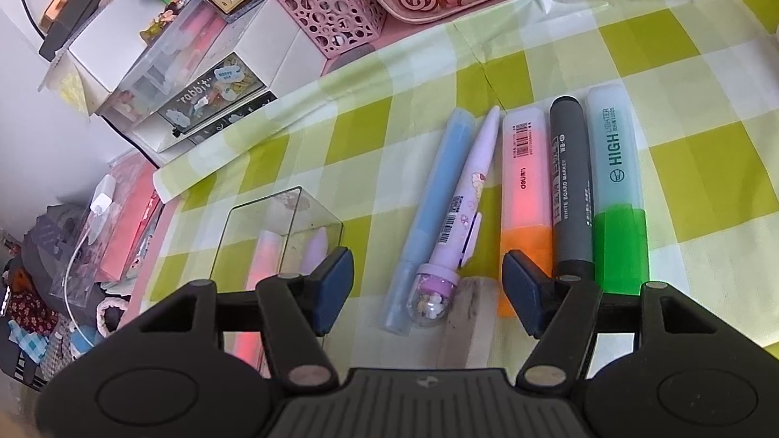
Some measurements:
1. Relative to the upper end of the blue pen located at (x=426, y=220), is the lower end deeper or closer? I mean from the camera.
Closer
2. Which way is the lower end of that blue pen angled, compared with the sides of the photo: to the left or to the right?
To the left
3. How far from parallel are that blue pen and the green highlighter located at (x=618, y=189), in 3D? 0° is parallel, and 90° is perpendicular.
8 deg
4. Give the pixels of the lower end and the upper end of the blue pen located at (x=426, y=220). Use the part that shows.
(x=384, y=330) and (x=467, y=110)
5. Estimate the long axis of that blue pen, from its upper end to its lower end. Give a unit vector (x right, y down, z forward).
(-0.37, 0.86, -0.35)
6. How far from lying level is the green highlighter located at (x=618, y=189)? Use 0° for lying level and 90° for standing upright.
0 deg
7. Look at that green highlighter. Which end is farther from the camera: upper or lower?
The upper end
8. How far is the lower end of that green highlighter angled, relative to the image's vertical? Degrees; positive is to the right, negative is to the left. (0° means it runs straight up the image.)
4
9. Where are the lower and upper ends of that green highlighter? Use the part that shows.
(x=620, y=295) and (x=606, y=84)
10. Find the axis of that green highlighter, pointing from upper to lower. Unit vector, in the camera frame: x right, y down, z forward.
(-0.24, 0.88, -0.41)
